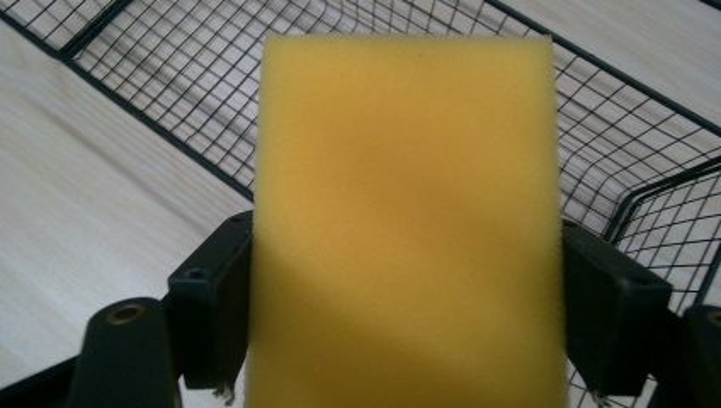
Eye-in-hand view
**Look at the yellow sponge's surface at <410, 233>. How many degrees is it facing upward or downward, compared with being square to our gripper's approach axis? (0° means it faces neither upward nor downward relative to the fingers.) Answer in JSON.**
{"direction": "up", "degrees": 22}

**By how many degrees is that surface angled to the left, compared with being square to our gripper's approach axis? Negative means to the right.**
1

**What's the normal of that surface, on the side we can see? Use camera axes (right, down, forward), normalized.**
(0.00, -0.09, -1.00)

